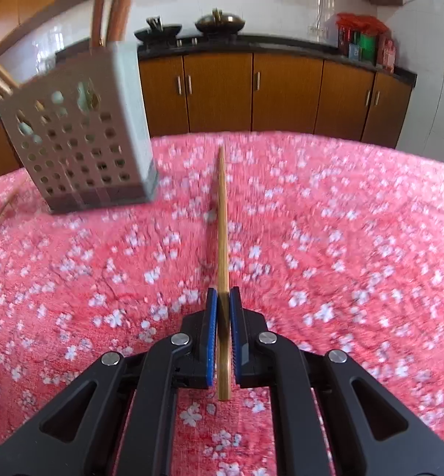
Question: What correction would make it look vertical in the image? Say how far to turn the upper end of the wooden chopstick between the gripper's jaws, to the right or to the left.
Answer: turn it right by 1°

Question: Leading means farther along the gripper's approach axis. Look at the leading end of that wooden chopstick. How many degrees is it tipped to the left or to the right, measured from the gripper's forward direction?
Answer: left by 1°

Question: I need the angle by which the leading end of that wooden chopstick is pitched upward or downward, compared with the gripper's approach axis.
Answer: up by 32°

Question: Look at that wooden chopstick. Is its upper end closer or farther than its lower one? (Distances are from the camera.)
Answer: farther

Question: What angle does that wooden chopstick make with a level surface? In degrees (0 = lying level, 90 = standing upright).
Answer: 2°

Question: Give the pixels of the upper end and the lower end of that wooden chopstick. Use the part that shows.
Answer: (221, 145) and (224, 400)

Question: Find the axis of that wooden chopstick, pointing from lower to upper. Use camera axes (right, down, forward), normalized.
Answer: x=-0.01, y=-0.73, z=0.68

